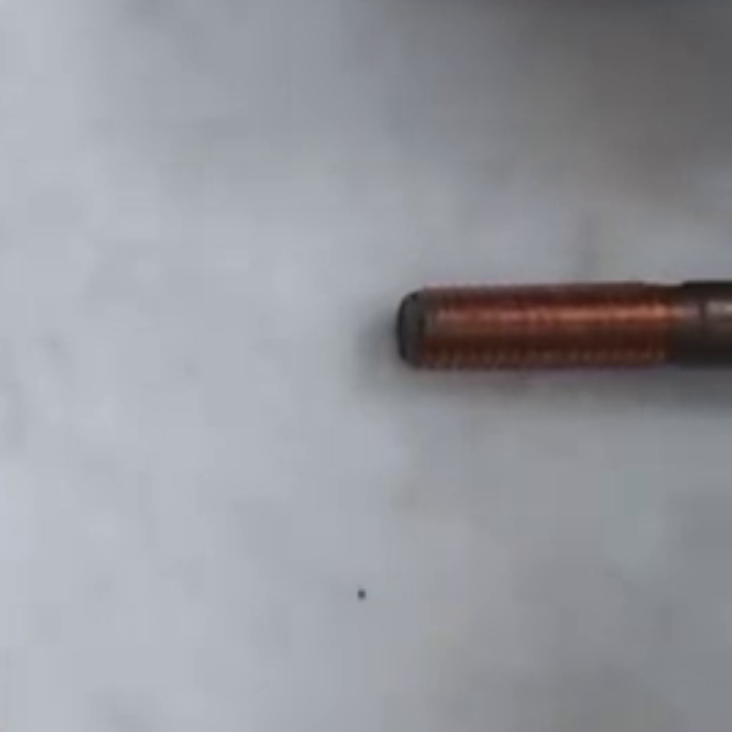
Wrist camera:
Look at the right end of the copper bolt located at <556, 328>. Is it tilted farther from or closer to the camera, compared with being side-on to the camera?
farther
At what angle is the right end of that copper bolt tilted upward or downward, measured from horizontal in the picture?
2 degrees up
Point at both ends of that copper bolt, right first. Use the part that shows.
<731, 322> and <397, 333>
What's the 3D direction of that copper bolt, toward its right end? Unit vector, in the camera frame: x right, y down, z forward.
x=0.97, y=-0.02, z=0.24
